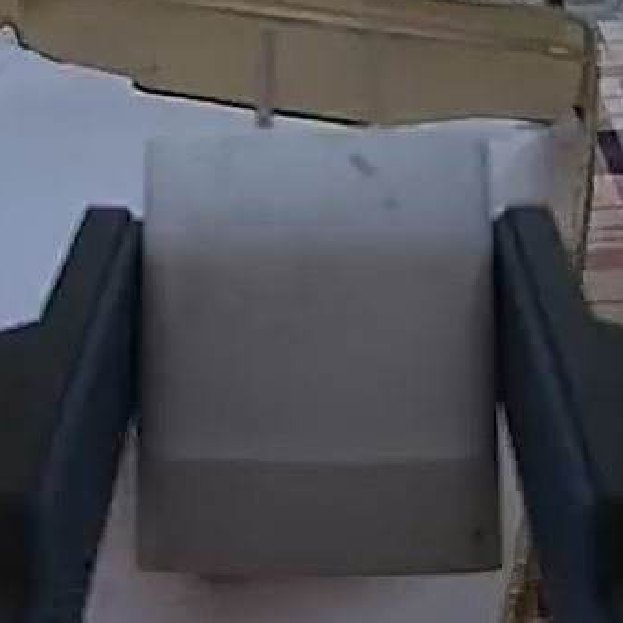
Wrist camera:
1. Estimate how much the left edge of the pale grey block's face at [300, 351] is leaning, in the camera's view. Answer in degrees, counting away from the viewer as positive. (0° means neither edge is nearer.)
2
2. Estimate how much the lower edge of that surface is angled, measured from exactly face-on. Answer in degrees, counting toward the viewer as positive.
7
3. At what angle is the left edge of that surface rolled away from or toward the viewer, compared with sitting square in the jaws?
2° away from the viewer
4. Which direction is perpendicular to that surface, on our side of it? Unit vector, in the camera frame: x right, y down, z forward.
x=-0.03, y=-0.16, z=-0.99
